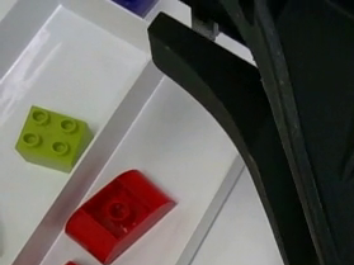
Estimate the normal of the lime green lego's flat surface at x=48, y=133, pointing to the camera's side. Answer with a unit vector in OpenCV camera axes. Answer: x=-0.05, y=-0.44, z=-0.90
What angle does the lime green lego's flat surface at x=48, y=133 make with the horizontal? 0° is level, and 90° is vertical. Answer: 1°
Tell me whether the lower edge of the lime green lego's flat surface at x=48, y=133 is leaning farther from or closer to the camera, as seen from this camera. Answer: closer to the camera
